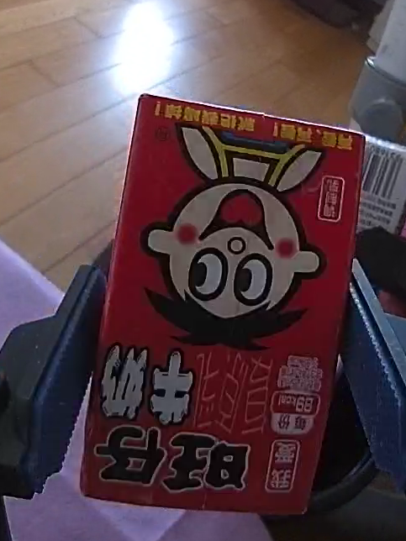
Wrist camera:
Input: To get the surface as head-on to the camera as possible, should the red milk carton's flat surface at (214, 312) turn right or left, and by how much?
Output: turn it left by 5°
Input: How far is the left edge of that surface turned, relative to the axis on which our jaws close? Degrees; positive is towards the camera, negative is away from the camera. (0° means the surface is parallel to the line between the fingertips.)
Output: 3
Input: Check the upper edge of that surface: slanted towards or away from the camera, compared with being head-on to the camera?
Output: towards
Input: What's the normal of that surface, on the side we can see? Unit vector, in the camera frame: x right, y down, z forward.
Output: (0.06, 0.08, -1.00)
